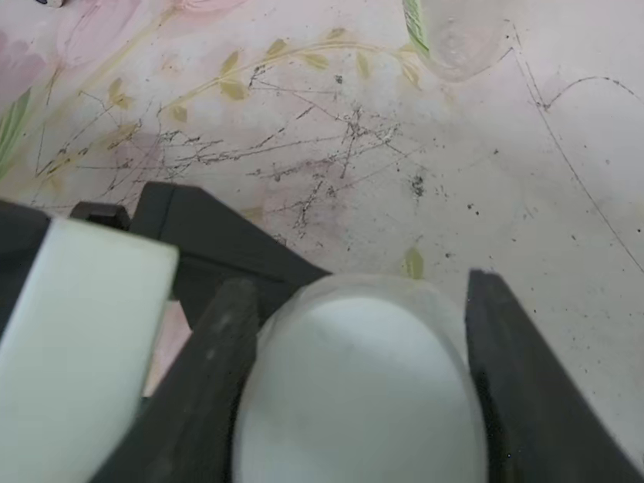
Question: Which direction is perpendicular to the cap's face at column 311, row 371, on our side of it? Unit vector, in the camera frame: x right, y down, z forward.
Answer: x=-0.10, y=0.00, z=-1.00

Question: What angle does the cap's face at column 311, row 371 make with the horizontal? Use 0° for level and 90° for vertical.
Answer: 17 degrees

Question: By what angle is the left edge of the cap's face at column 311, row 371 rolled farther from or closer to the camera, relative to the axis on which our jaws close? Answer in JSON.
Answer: {"direction": "farther", "degrees": 2}

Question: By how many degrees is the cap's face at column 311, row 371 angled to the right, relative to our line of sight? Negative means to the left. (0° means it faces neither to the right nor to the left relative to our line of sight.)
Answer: -6

